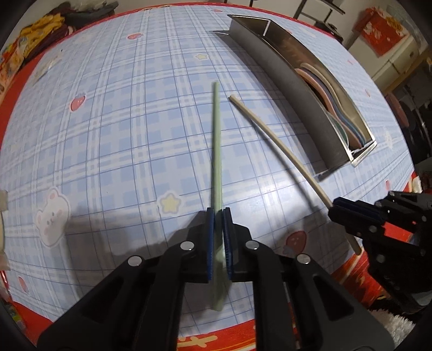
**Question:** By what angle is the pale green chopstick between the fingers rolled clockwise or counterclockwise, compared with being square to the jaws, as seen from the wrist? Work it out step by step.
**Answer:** Ends: upper (215, 81); lower (219, 310)
Axis, lower to upper (right, down, forward): x=-0.01, y=-0.96, z=0.27
Fingers: x=-0.01, y=-0.28, z=0.96
Result: CCW by 1°

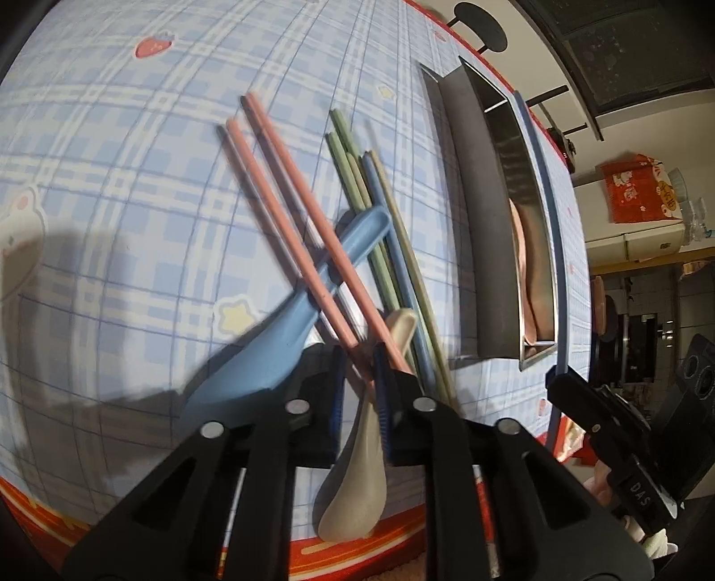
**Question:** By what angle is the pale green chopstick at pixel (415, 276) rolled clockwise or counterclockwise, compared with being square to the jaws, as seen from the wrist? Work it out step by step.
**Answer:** Ends: upper (372, 150); lower (450, 404)
Axis, lower to upper (right, down, forward): x=-0.31, y=-0.95, z=-0.09
Fingers: x=-0.01, y=-0.28, z=0.96
Result: CCW by 19°

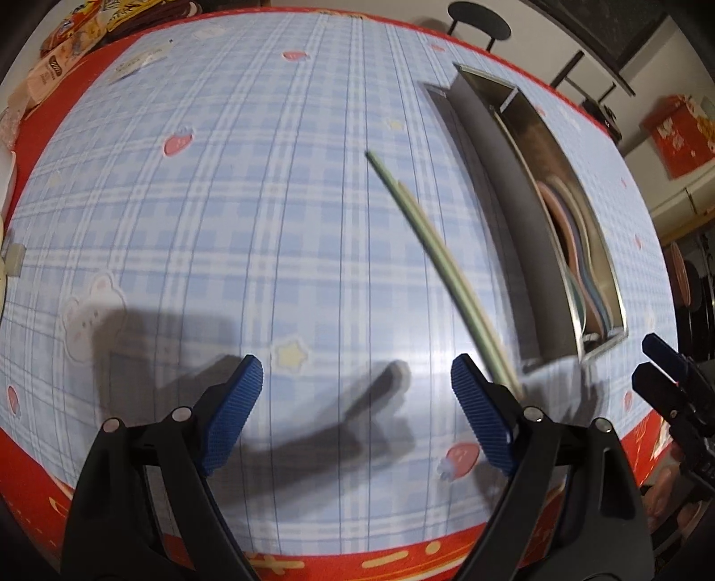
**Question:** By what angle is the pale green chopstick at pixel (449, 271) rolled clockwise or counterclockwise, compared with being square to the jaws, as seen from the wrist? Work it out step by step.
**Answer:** Ends: upper (368, 150); lower (515, 401)
Axis, lower to upper (right, down, forward): x=-0.48, y=-0.87, z=0.15
Fingers: x=-0.01, y=-0.28, z=0.96
Result: CCW by 32°

